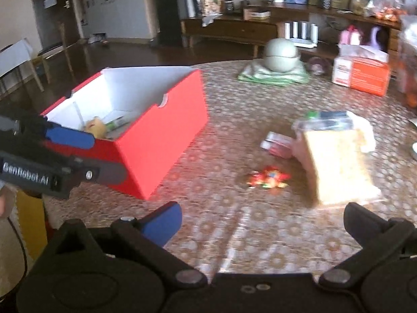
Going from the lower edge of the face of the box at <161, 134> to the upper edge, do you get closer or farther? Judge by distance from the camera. closer
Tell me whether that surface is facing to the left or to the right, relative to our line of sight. right
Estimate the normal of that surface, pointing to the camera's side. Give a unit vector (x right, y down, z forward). x=0.88, y=0.16, z=-0.45
